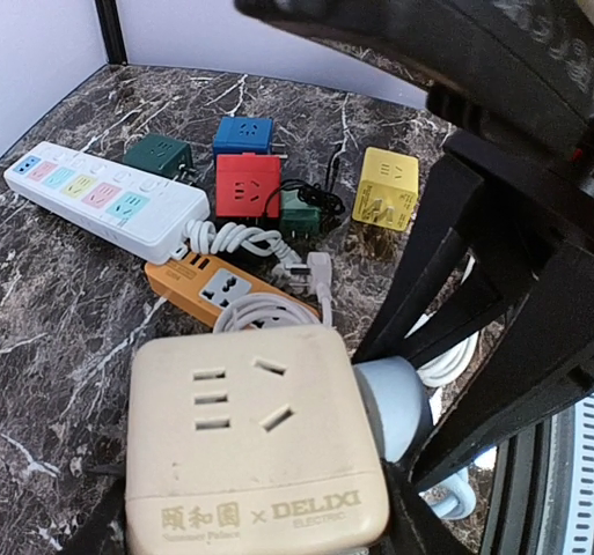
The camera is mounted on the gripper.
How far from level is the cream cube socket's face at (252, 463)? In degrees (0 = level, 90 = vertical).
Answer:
10°
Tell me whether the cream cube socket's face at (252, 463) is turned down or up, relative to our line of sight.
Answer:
up
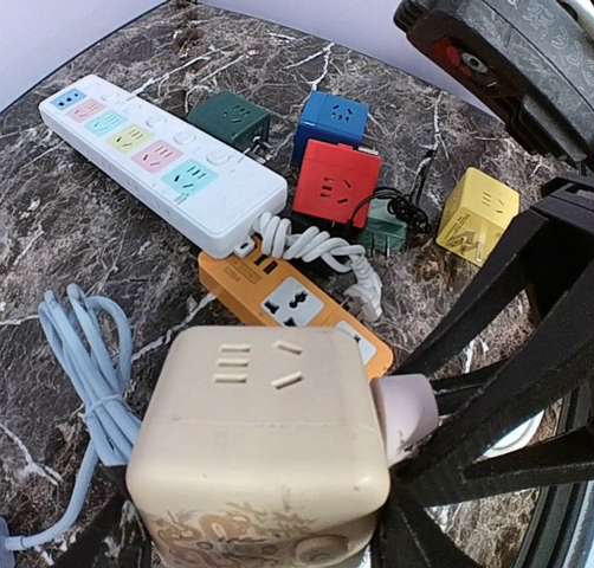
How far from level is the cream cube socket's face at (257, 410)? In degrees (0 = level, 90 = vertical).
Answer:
34°
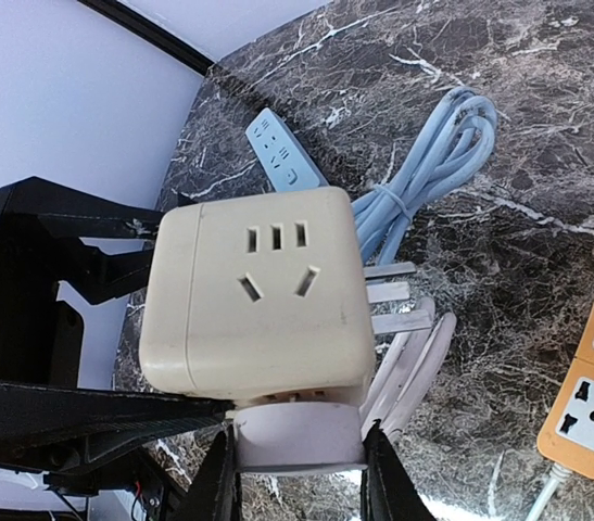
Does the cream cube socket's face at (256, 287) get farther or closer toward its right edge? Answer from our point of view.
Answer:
closer
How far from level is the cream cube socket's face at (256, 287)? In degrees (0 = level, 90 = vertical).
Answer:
37°
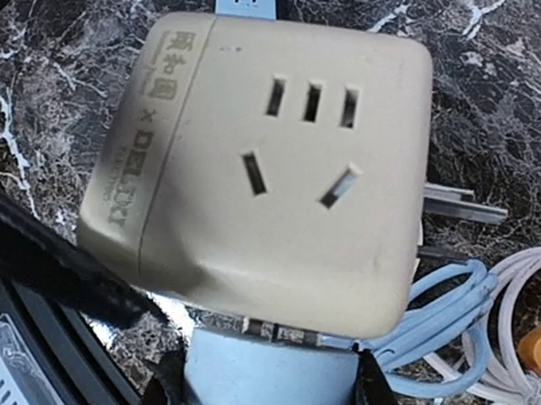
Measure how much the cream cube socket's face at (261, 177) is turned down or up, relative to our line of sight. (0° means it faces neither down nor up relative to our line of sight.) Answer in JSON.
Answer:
{"direction": "up", "degrees": 20}
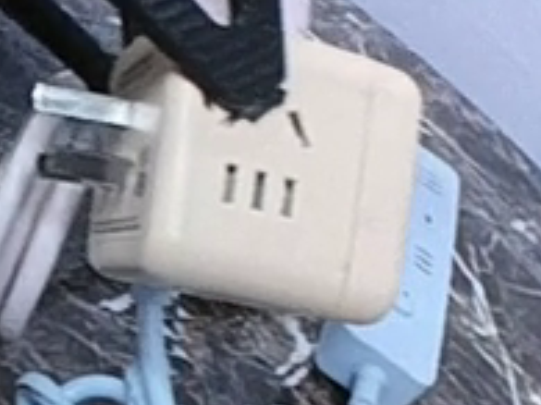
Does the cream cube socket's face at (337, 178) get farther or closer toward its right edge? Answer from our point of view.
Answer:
farther
